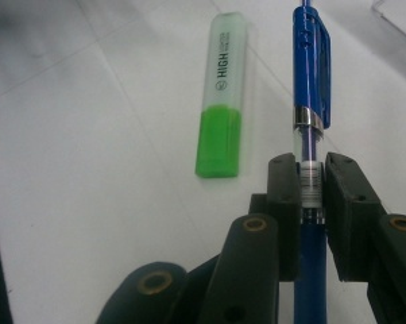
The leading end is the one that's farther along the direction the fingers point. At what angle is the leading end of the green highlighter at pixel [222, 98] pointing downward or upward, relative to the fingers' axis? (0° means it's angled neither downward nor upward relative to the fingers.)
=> upward by 50°
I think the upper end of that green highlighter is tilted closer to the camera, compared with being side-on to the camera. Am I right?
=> no
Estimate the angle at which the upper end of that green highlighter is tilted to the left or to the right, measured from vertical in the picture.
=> to the right by 4°
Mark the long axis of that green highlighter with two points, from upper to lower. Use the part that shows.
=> [228, 11] and [216, 178]
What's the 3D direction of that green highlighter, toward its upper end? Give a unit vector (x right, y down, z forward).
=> x=0.08, y=-0.93, z=0.36
